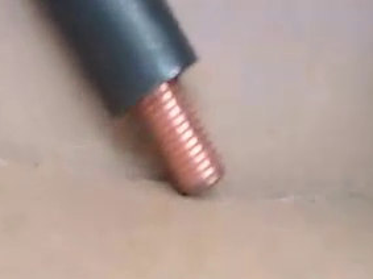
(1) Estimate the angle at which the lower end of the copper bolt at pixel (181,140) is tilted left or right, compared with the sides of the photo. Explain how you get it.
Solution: Ends: lower (207,189); upper (155,88)
Result: 27° right
